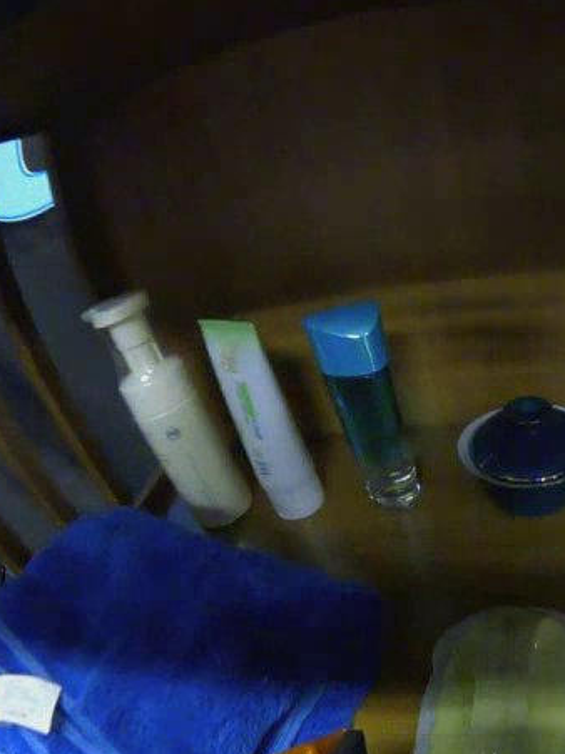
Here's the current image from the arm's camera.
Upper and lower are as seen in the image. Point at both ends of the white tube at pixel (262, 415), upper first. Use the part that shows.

(222, 313) and (308, 516)

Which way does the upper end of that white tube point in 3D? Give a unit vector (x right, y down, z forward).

(-0.31, -0.90, -0.32)

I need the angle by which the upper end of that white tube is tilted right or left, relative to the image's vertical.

23 degrees left

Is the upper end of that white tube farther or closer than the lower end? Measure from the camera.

closer

